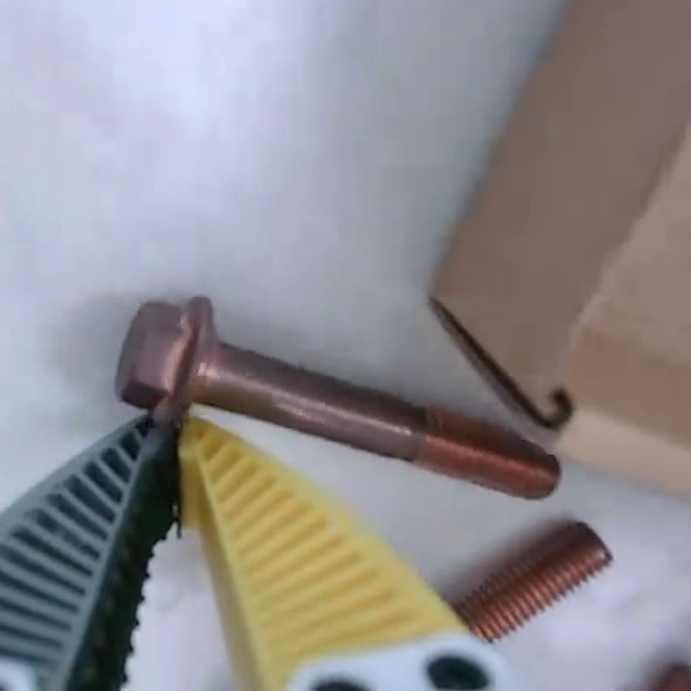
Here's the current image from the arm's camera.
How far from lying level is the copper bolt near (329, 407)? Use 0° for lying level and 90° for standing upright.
7 degrees
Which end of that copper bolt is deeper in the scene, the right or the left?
Right
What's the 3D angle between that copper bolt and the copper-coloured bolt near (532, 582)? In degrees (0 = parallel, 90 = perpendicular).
63 degrees
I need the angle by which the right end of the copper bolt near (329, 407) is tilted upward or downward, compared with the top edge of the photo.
Down by 17 degrees
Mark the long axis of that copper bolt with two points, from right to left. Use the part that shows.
(559, 476) and (123, 346)
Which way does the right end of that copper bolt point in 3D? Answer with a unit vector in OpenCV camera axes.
x=0.87, y=0.28, z=0.42
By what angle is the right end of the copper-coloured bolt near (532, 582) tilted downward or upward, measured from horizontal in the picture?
Up by 37 degrees
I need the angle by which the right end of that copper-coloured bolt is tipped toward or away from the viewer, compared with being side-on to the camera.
Toward by 3 degrees
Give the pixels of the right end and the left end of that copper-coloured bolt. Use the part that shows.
(595, 533) and (470, 629)
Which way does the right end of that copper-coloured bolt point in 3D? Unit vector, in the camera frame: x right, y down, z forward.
x=0.76, y=-0.65, z=-0.04
